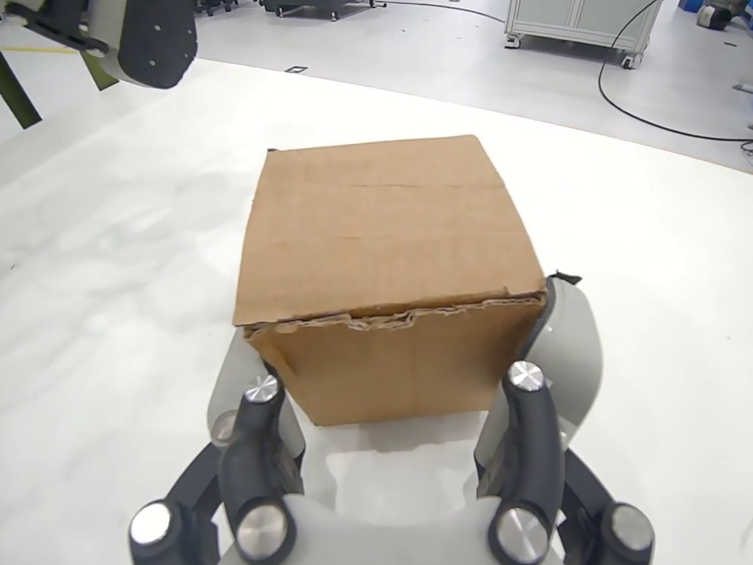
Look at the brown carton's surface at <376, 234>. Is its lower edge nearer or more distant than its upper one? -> nearer
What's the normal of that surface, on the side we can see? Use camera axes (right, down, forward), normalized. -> [-0.09, -0.61, -0.78]
